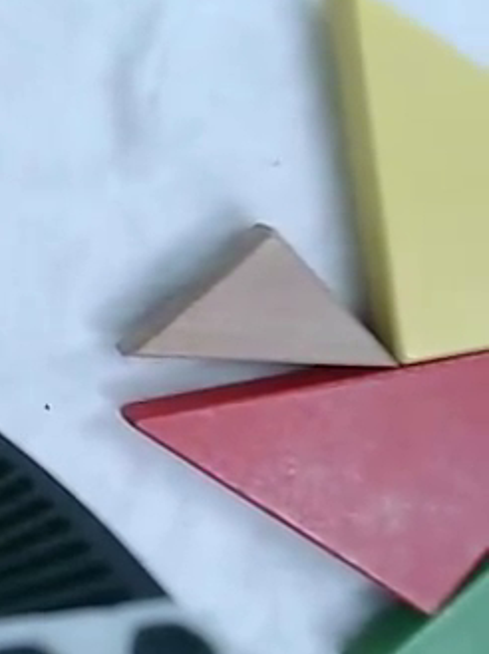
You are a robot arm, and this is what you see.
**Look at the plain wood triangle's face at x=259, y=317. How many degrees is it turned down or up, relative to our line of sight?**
Down by 16°

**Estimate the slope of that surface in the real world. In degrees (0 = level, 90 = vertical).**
1°

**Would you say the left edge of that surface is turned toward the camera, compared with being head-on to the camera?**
Yes

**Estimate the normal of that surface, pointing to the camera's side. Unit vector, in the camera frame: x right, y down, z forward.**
[0.33, 0.27, -0.91]

